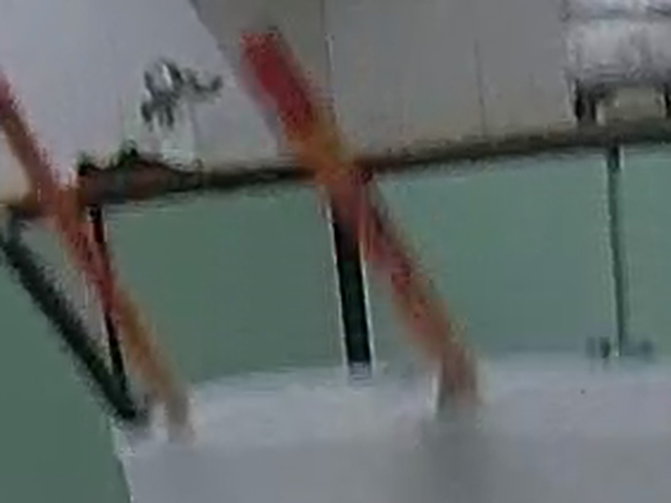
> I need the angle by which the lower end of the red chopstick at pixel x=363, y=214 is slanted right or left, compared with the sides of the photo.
Right by 32°
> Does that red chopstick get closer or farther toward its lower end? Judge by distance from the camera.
Farther
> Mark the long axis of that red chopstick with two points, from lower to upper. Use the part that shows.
x=476, y=398 and x=246, y=35
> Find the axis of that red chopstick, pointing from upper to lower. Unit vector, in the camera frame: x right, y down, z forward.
(0.50, 0.82, 0.29)
